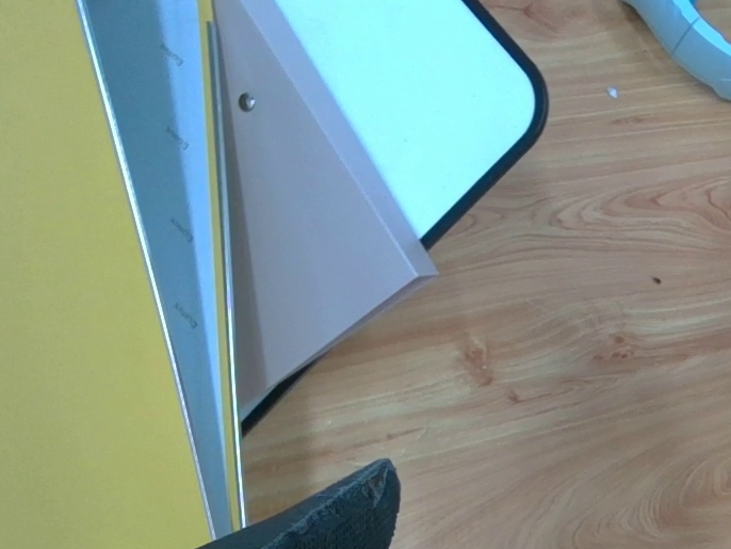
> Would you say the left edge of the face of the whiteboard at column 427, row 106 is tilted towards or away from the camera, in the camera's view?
away from the camera
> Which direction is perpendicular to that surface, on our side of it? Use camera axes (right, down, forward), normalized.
x=-0.48, y=0.00, z=-0.88
